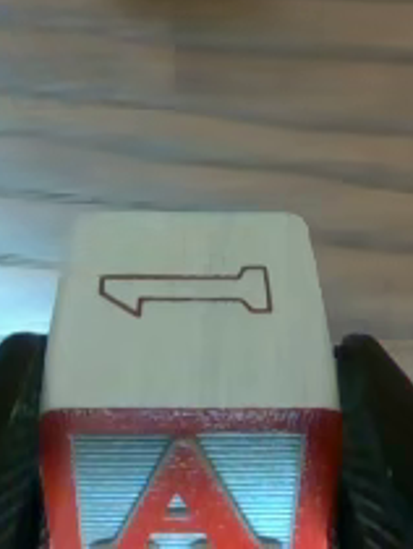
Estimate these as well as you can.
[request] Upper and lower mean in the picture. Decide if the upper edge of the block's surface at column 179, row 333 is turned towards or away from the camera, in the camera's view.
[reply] Away
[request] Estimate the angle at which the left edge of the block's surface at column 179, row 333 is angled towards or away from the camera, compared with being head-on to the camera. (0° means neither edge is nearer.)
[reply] 2 deg away
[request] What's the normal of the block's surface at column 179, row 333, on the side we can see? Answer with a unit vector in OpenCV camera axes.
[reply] x=-0.01, y=-0.76, z=-0.65
